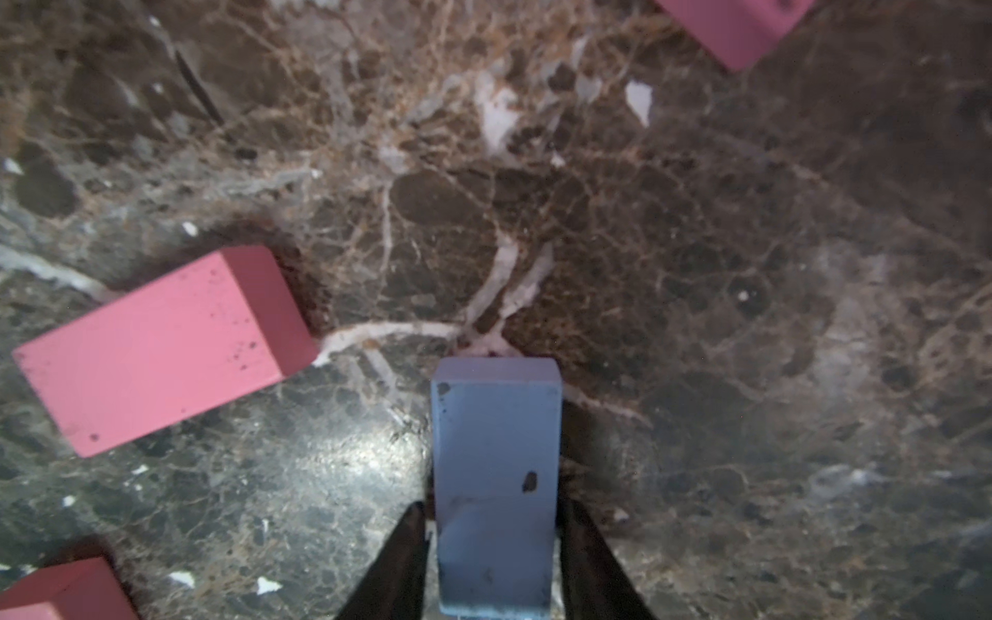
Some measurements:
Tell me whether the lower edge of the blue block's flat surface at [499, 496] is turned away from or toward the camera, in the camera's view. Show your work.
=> Normal (right, down, forward): [-0.04, 0.20, -0.98]
Result: Away.
